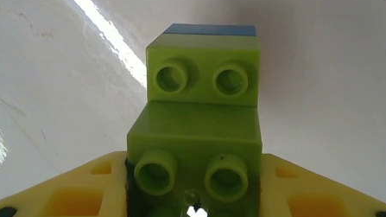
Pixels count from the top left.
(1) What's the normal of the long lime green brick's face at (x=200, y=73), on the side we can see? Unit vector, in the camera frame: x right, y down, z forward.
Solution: (-0.13, 0.28, -0.95)
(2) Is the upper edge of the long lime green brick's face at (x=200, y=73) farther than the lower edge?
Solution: No
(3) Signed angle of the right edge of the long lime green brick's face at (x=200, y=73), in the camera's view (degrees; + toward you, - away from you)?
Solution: 6
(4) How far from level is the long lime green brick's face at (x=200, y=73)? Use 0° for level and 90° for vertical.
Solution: 9°
